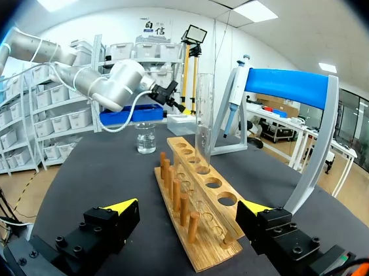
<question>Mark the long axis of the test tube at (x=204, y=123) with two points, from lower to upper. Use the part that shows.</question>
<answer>(x=201, y=174) and (x=205, y=73)</answer>
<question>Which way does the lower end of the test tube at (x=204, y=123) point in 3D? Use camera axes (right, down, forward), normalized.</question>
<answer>[0.00, 0.94, 0.34]</answer>
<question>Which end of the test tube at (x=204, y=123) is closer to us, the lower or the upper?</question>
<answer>Upper.</answer>
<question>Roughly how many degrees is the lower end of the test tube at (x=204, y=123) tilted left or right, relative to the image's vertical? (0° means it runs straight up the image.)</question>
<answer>2 degrees left.</answer>
